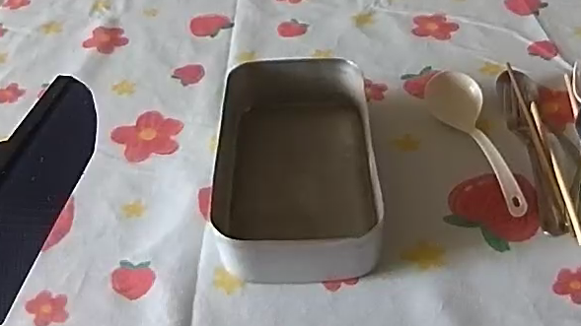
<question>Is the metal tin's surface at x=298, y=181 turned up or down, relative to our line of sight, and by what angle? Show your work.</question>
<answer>Normal (right, down, forward): (-0.05, -0.68, -0.73)
Result: 41 degrees up</answer>
